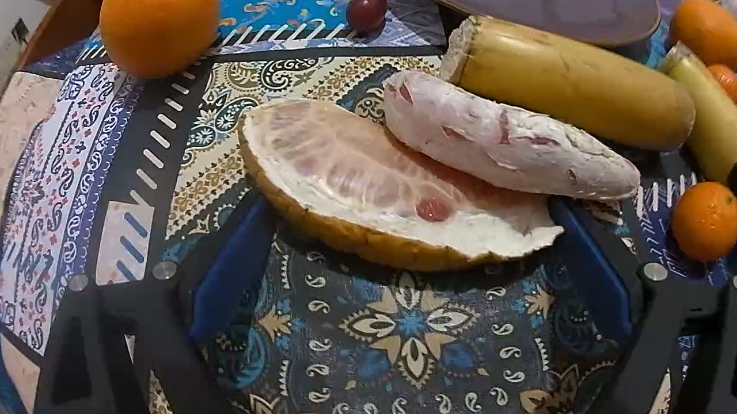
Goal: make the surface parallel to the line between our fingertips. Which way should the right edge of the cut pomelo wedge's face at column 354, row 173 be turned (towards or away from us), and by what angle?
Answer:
Turn it towards us by 7°.
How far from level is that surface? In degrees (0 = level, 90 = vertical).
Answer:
7°.
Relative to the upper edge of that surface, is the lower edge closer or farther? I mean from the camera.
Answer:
Closer.
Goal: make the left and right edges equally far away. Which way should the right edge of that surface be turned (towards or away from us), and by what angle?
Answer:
Turn it towards us by 1°.
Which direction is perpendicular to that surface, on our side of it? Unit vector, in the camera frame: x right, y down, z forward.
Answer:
(0.04, -0.49, -0.87)
